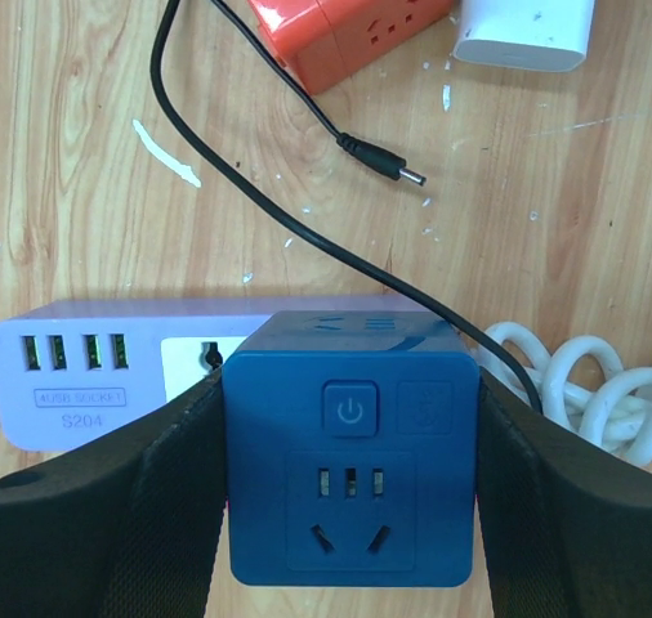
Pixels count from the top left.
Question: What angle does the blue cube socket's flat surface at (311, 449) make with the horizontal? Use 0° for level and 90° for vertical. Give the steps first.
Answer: Normal (right, down, forward): x=-0.11, y=0.12, z=-0.99
Up: x=-0.12, y=0.17, z=-0.98
Result: 3 degrees.

